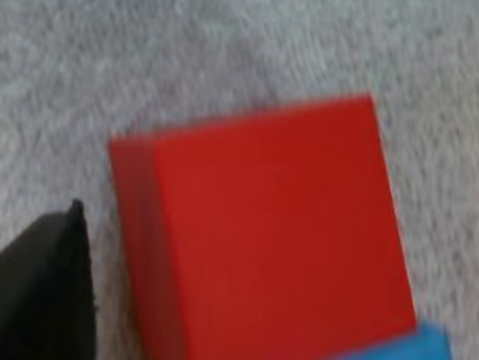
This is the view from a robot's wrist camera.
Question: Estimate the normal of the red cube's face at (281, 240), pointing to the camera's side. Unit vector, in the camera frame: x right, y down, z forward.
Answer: (0.29, 0.04, -0.96)

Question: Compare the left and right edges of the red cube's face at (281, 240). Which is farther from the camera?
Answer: Right

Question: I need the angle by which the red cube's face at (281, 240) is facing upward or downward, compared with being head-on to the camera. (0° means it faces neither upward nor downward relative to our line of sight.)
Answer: 6 deg down

